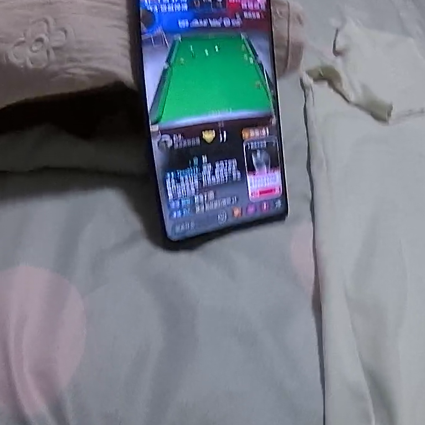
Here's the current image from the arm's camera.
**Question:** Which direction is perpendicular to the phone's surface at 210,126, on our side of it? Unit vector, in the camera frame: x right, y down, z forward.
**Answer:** (0.41, 0.05, -0.91)

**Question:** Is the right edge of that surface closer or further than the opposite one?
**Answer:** Further

